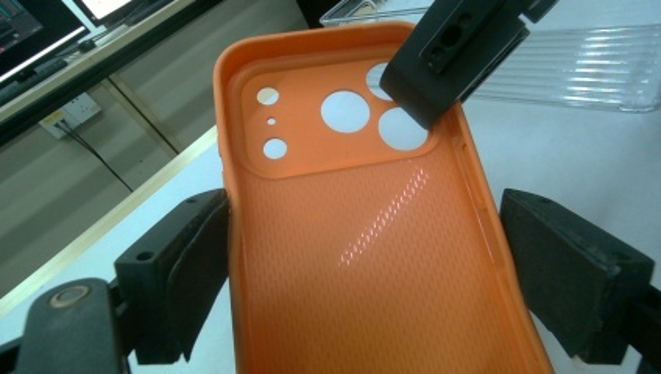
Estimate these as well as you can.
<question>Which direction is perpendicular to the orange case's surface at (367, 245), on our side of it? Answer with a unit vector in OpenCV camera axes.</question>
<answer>(0.02, -0.33, -0.94)</answer>
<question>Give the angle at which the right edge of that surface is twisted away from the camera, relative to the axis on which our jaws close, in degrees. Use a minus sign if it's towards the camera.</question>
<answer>1</answer>
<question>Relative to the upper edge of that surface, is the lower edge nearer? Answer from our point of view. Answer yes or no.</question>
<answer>yes</answer>
